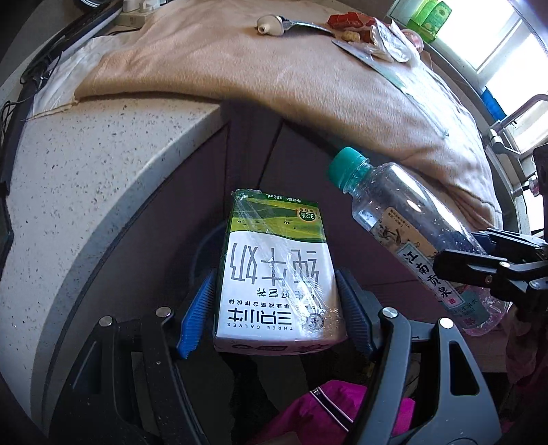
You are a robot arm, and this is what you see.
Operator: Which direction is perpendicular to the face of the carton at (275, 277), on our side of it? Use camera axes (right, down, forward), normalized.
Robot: [0.18, -0.66, -0.73]
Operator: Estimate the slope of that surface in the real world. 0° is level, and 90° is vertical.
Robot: 22 deg
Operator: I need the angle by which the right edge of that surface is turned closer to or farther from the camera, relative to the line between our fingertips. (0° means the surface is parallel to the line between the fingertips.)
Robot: 10 deg farther from the camera
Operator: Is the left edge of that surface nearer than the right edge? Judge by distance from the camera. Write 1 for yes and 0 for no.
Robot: 1
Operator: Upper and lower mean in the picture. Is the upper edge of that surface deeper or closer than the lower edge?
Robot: deeper
